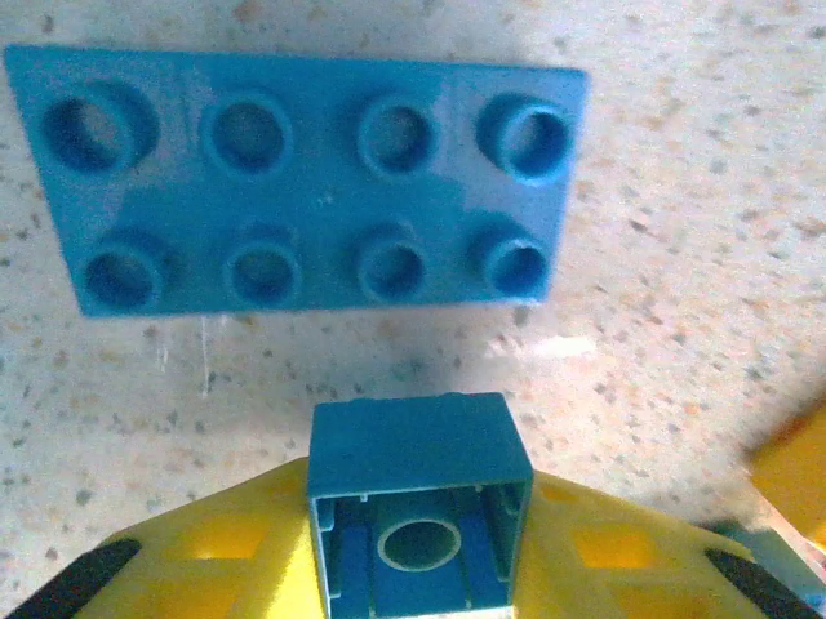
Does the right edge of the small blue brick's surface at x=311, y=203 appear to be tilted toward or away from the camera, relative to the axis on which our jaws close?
Away from the camera.
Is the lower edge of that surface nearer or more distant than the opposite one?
More distant.
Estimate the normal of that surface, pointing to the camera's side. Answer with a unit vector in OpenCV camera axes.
(0.18, 0.41, -0.90)
